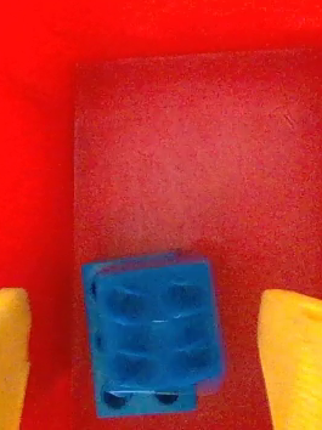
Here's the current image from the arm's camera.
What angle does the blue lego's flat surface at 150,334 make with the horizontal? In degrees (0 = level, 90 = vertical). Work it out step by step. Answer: Normal (right, down, forward): (-0.06, -0.11, -0.99)
Up: (-0.14, -0.02, -0.99)
Result: 7°
